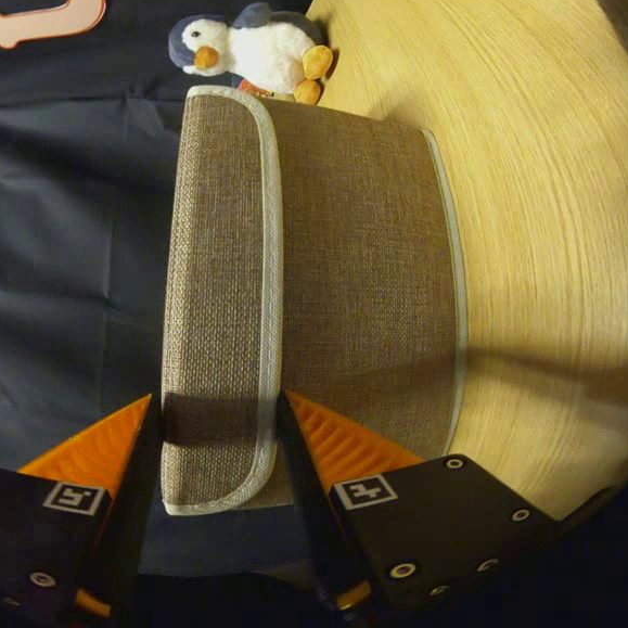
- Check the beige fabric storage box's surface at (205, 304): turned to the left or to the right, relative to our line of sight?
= right
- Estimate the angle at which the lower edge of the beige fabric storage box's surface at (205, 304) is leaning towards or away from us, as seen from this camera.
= 4 degrees towards
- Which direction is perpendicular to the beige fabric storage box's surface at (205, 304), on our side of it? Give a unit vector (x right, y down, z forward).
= [0.52, -0.04, -0.85]
